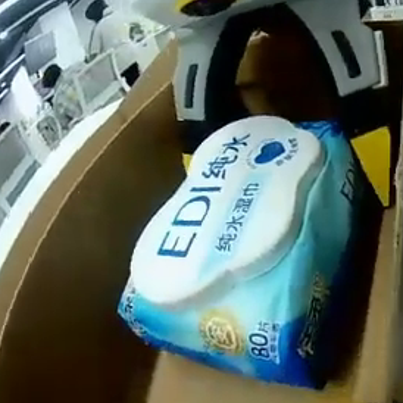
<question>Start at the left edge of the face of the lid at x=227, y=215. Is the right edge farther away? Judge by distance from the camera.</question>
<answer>no</answer>
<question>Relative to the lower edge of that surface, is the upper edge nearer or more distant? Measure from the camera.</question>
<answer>more distant</answer>
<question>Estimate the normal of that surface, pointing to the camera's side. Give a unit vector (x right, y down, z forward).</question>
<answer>[-0.45, -0.66, -0.61]</answer>
